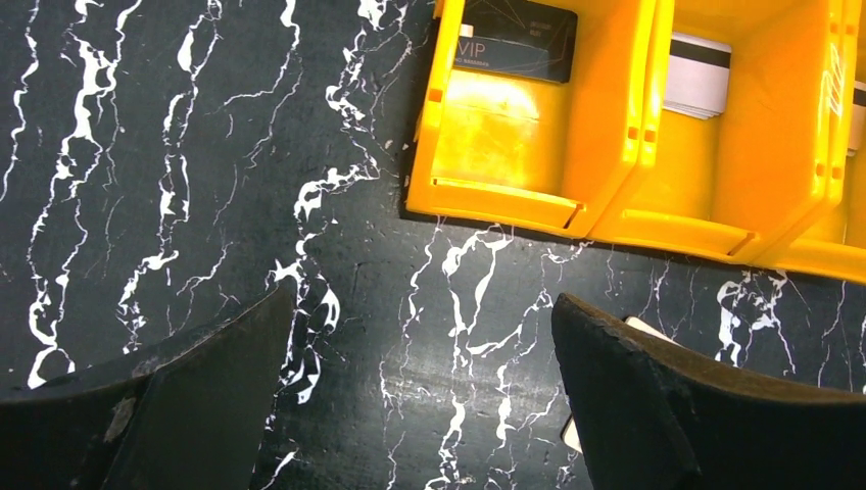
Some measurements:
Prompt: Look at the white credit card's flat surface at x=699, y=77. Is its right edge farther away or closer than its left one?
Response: Farther away

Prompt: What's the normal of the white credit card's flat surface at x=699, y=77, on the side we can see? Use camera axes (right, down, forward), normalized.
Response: [0.11, -0.02, -0.99]

